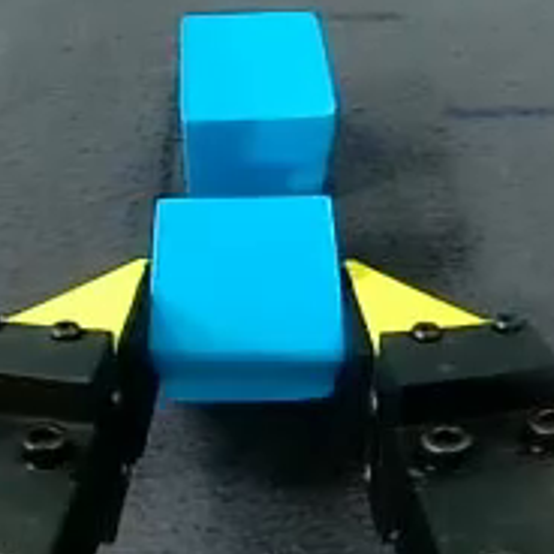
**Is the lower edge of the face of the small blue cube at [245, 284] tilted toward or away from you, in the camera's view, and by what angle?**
toward me by 27 degrees

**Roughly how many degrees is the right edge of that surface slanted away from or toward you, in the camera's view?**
toward me by 4 degrees

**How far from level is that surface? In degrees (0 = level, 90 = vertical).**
5 degrees

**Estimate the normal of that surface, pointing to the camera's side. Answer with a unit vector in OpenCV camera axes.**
(-0.02, -0.47, -0.88)

